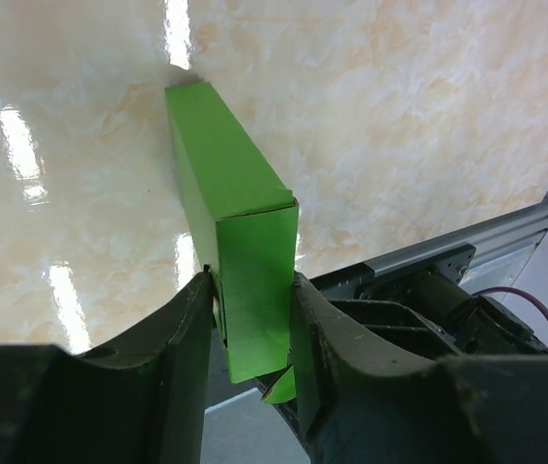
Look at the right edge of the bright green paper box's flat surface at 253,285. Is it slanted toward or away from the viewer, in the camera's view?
away from the viewer
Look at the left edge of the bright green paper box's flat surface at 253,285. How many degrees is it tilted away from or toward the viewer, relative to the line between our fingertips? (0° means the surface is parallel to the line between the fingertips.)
toward the viewer by 17 degrees
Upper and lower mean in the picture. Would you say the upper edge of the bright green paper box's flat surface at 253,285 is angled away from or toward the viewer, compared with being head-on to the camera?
toward the viewer
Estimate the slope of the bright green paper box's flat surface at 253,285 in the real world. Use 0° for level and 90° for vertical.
11 degrees
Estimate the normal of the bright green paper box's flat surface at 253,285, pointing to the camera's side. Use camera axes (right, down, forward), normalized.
(0.34, 0.58, -0.74)
